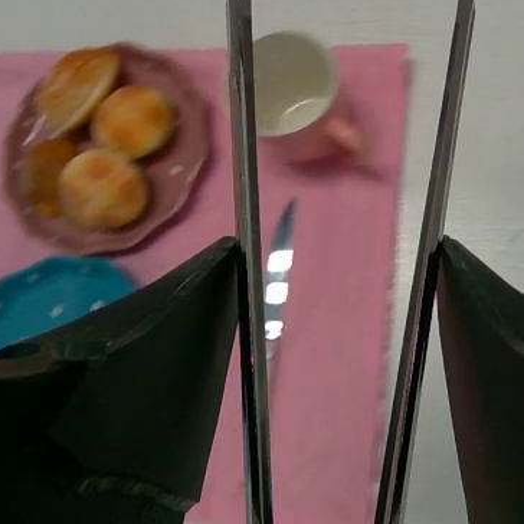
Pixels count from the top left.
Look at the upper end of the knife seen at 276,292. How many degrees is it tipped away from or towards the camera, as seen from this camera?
4 degrees away.
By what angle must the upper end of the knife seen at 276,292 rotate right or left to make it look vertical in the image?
Turn it 5 degrees left.
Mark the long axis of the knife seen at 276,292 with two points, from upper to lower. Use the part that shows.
285,198 and 267,392
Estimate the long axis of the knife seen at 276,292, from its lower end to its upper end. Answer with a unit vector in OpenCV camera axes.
(0.09, -0.99, 0.11)
